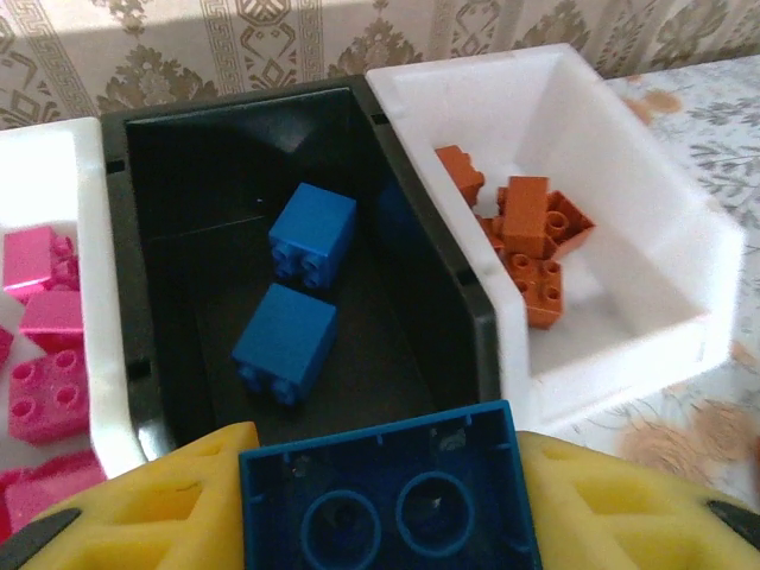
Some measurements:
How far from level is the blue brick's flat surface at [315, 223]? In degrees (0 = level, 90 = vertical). 1°
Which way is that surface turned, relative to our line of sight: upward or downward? Up
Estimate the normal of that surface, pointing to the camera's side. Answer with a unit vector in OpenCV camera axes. (0.09, -0.51, -0.86)
